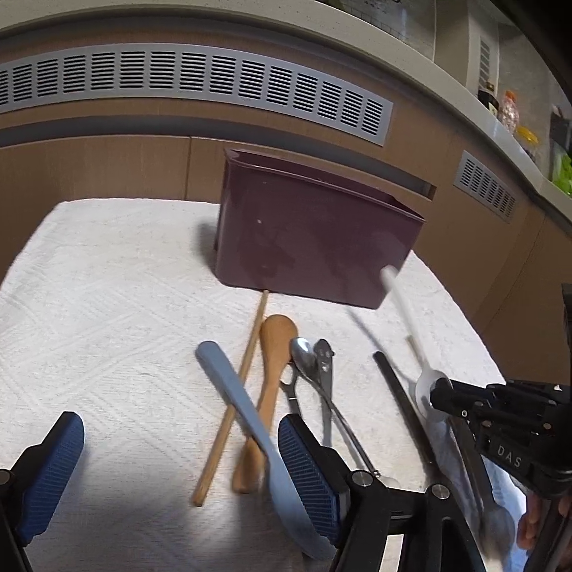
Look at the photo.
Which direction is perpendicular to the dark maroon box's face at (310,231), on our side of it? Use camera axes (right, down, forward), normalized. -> (0.20, 0.58, -0.79)
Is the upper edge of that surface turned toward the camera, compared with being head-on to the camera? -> yes
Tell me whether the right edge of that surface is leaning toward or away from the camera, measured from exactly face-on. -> away
